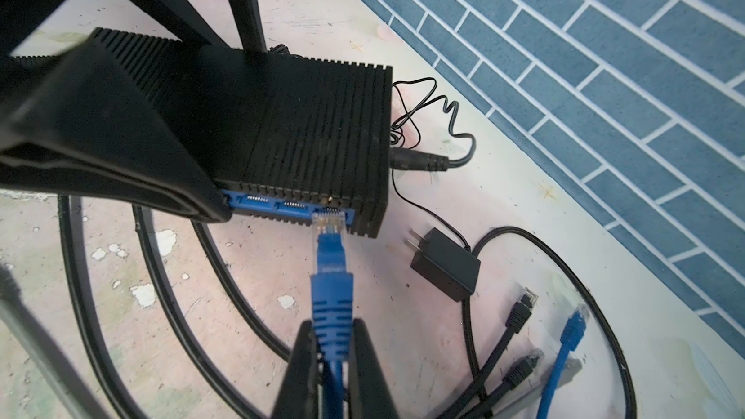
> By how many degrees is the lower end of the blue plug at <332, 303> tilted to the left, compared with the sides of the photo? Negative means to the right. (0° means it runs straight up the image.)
-2
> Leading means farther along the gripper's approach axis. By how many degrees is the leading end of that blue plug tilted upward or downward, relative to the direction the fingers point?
up by 29 degrees
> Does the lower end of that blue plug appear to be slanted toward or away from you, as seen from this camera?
toward
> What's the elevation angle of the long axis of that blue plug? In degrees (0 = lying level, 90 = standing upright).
4 degrees
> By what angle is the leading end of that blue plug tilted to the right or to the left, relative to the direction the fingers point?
left by 1 degree
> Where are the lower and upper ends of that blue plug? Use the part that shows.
<336, 418> and <330, 211>
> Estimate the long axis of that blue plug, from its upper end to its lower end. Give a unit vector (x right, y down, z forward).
(0.09, 0.89, -0.44)
